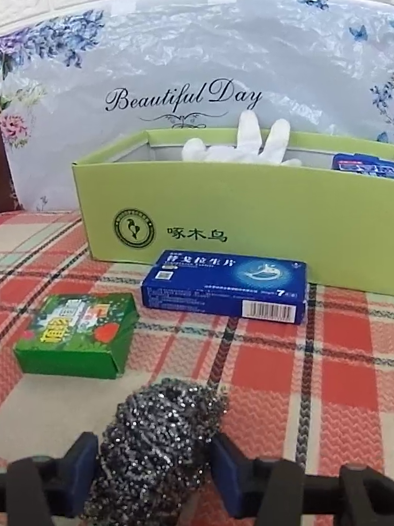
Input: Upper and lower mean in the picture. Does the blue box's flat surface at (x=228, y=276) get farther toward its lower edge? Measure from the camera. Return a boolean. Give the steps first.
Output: Normal (right, down, forward): x=-0.04, y=-0.88, z=-0.47
Result: false
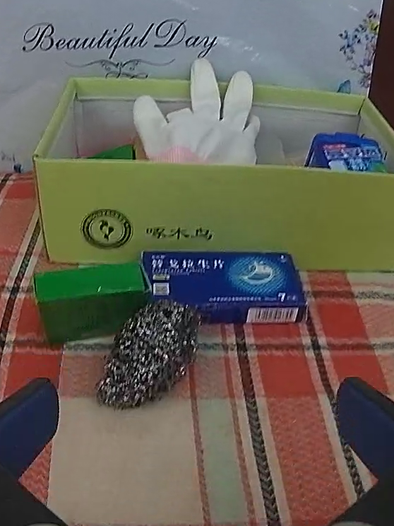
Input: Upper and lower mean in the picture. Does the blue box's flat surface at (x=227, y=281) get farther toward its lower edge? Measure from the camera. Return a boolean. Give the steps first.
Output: Normal (right, down, forward): x=0.07, y=-0.77, z=-0.63
Result: false
